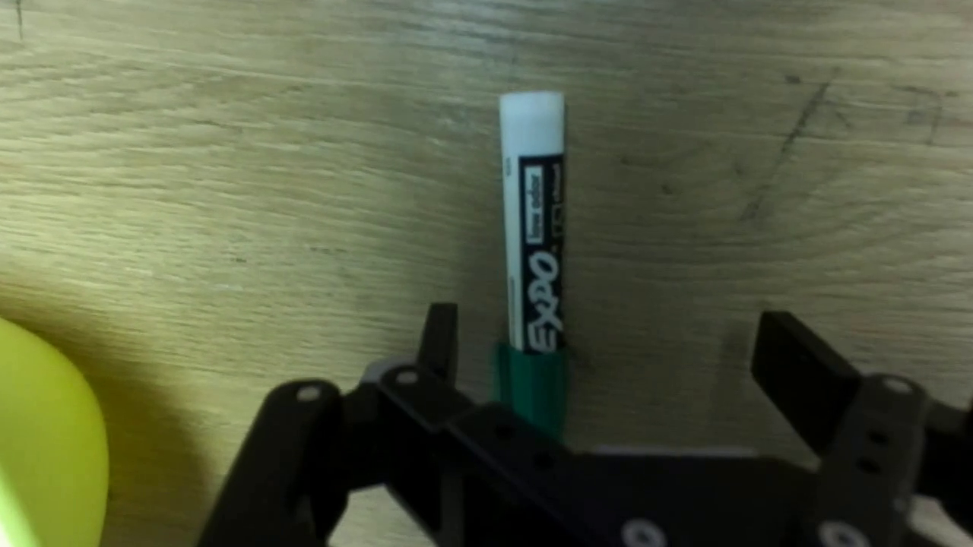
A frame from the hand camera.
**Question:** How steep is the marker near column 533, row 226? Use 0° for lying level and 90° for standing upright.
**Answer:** 3 degrees

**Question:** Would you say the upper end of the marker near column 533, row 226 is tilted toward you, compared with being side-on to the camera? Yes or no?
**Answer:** Yes

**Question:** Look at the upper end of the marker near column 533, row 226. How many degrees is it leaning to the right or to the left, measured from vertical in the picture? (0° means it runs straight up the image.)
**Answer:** 1 degree to the left

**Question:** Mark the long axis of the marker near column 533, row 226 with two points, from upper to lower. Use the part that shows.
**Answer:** column 531, row 91 and column 535, row 355

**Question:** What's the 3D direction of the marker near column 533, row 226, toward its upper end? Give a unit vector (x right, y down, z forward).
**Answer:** [-0.04, -0.95, -0.31]

